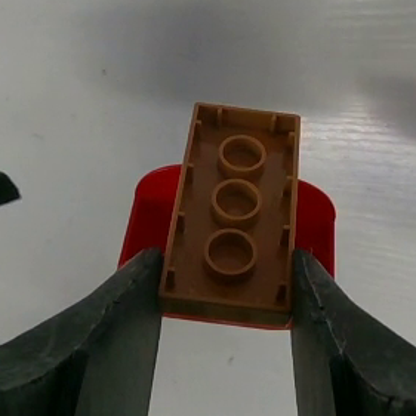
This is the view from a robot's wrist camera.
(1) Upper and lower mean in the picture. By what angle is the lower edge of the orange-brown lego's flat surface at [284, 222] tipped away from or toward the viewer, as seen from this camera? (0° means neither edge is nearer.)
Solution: Toward the viewer by 31°.
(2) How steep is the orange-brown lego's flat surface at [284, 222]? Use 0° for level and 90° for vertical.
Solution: 67°.
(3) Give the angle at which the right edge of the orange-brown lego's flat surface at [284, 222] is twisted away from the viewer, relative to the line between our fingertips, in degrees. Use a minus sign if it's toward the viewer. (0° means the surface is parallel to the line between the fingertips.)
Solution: 4
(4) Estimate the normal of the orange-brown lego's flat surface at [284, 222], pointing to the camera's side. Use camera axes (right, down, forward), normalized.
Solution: [0.01, -0.54, -0.84]
